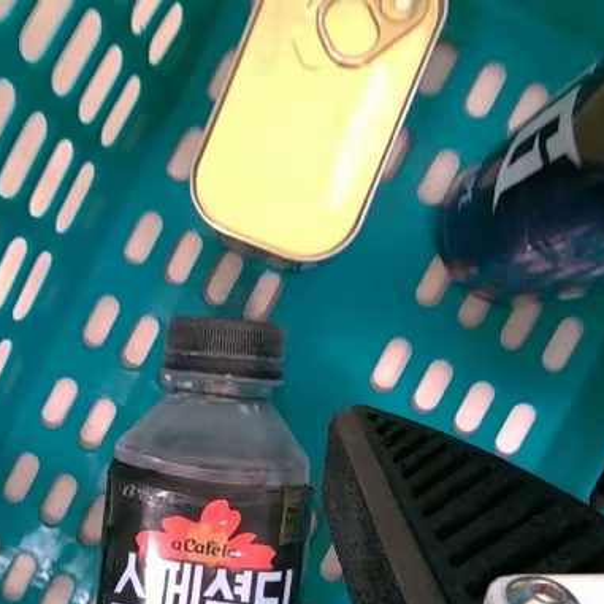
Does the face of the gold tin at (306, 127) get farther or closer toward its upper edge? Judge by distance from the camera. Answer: farther
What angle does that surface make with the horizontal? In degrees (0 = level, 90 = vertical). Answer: 2 degrees
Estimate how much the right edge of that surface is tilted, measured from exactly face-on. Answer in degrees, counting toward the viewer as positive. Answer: -8
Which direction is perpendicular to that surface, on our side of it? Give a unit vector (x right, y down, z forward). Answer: [0.13, -0.09, -0.99]
